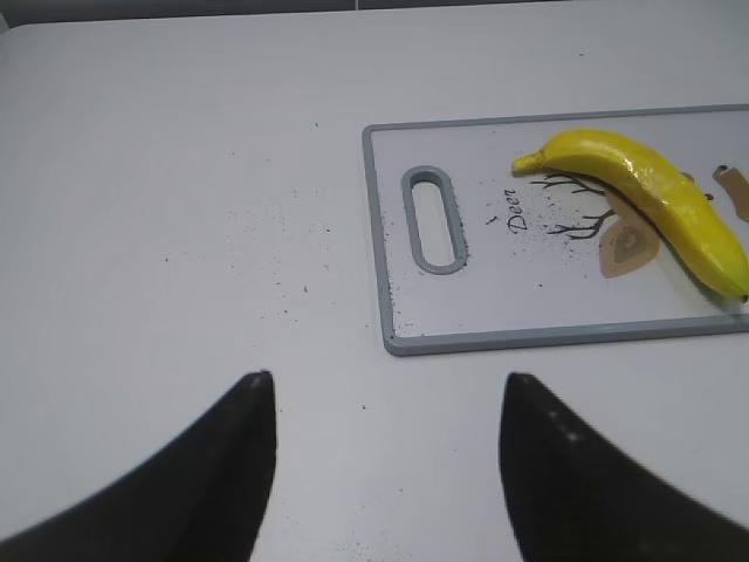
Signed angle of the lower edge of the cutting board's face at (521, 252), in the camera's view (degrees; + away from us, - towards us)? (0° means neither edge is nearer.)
-40
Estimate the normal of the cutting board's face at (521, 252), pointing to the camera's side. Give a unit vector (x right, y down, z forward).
[-0.01, -0.59, -0.80]
